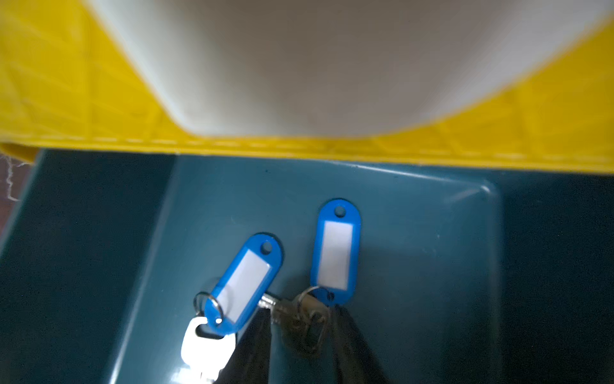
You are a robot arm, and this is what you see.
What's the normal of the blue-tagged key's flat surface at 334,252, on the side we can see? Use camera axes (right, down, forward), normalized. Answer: [-0.03, -0.29, -0.96]
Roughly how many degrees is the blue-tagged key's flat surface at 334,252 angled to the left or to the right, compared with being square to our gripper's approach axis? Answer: 5° to the left
